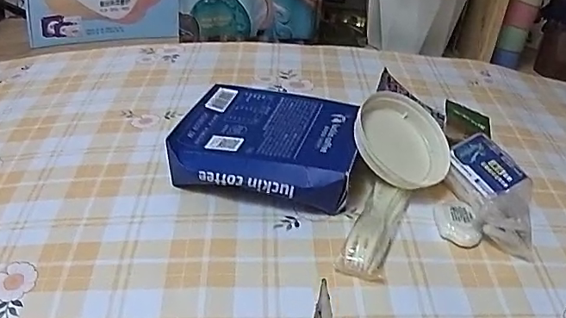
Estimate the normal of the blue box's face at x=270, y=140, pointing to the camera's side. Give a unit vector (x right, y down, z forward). x=0.00, y=-0.83, z=-0.55
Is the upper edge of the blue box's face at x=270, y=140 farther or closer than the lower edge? farther
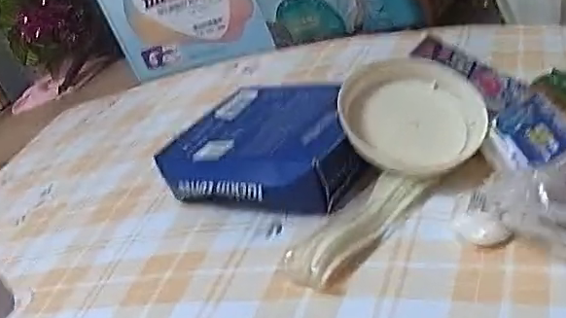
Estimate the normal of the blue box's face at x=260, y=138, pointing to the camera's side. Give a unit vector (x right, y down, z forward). x=-0.34, y=-0.84, z=-0.43
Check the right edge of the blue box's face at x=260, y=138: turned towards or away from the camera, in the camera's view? towards
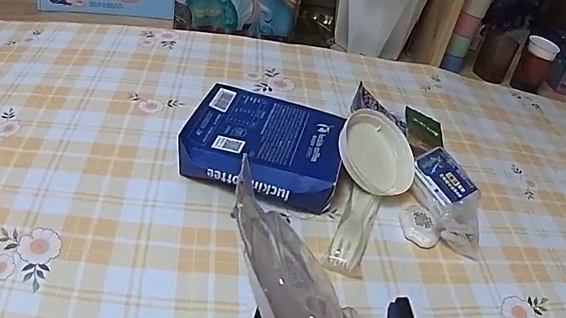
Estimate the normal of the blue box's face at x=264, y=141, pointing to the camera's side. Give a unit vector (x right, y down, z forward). x=0.13, y=-0.77, z=-0.62
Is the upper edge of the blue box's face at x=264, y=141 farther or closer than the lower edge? farther
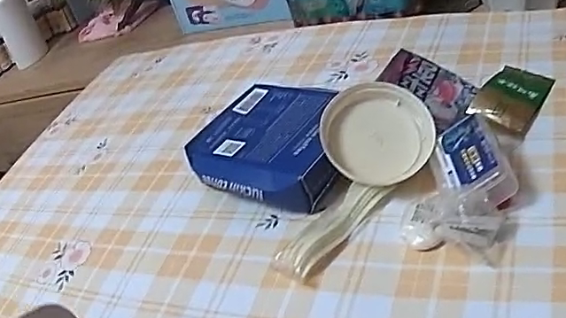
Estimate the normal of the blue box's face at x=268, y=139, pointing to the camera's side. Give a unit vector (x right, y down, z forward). x=-0.36, y=-0.76, z=-0.54
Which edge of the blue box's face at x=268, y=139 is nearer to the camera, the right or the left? right
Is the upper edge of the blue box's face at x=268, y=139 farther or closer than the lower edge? farther
